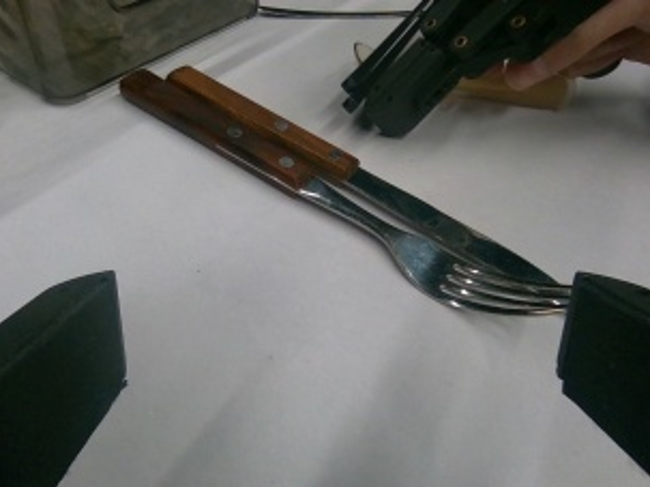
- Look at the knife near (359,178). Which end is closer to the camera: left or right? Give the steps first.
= Ends: right (549,291); left (172,67)
Axis, left to right (right, down, forward): [0.83, 0.53, -0.19]
Result: the right end
